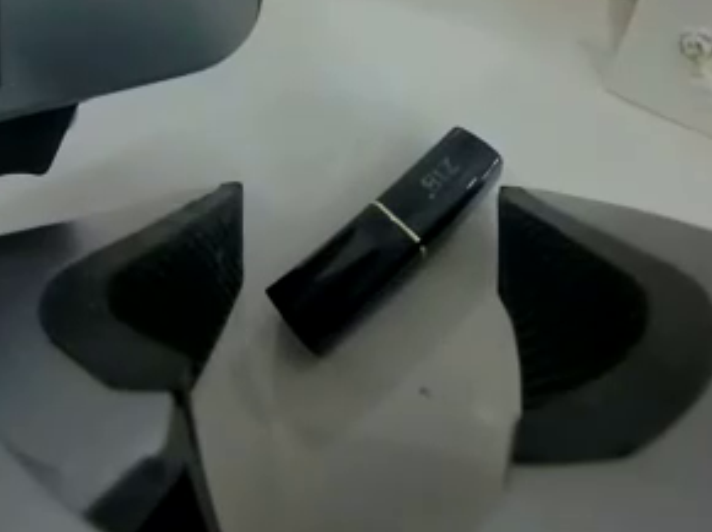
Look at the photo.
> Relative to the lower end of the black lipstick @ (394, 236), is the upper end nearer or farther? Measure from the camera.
farther
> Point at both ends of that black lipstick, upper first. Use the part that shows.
(481, 138) and (293, 332)
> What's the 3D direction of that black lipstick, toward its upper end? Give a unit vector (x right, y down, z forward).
[0.71, -0.69, 0.11]
